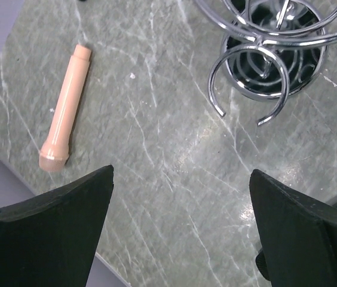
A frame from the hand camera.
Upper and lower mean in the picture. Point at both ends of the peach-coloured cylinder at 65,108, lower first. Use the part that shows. 49,171 and 83,46
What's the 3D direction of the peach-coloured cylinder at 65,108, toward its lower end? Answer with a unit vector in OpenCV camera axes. (-0.32, 0.93, 0.16)
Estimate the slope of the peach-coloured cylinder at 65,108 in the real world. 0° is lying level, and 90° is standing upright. 4°
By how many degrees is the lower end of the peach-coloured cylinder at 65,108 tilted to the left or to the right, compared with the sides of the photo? 15° left
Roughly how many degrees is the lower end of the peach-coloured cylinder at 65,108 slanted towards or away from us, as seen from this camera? 9° away
